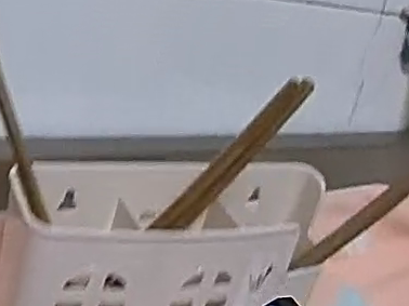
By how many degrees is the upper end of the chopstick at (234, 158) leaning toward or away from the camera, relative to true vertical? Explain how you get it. Ends: upper (308, 78); lower (157, 236)
Axis, lower to upper (right, down, forward): x=0.66, y=-0.69, z=-0.31
Up: x=0.26, y=-0.87, z=-0.41
Result: away from the camera by 6 degrees
